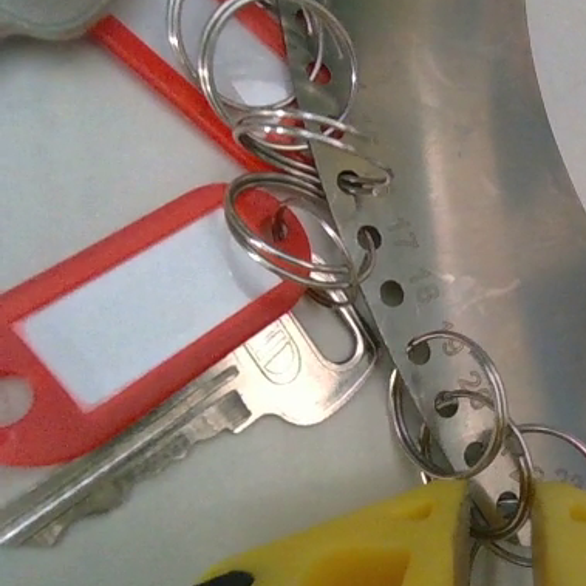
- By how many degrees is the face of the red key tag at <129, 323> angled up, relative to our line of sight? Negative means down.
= 6
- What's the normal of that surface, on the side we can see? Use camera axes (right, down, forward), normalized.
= (0.22, -0.16, -0.96)
